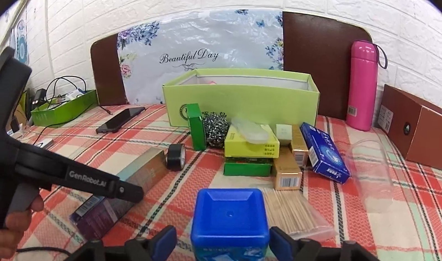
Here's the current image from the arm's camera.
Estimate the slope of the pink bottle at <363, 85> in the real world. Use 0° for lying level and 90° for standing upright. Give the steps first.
Ends: lower <357, 129>; upper <365, 41>
Axis, upper to lower (right, down, forward): x=0.05, y=0.94, z=0.33
Up: x=-0.04, y=-0.91, z=-0.42
Result: 84 degrees.
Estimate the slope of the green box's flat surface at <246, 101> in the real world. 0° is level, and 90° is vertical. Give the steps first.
Normal (right, down, forward): x=-0.29, y=0.46, z=-0.84
Up: x=-0.04, y=-0.91, z=-0.42
Result: 87 degrees.
